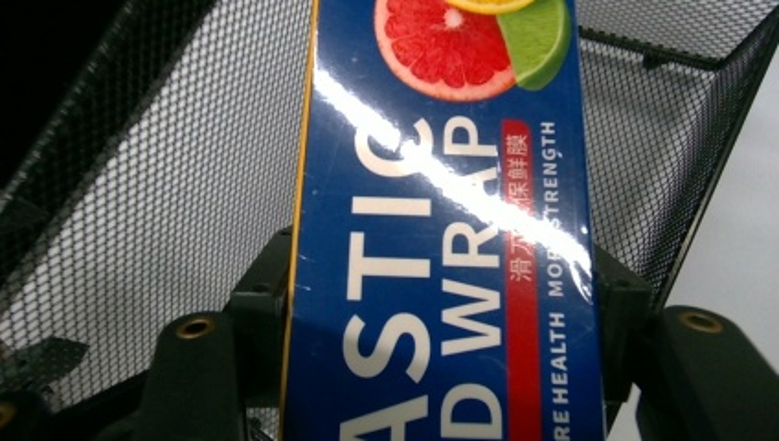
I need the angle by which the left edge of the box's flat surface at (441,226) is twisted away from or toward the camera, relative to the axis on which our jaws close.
away by 1 deg
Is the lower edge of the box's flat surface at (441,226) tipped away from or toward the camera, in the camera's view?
toward
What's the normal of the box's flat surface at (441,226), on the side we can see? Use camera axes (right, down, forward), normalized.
[-0.02, -0.21, -0.98]
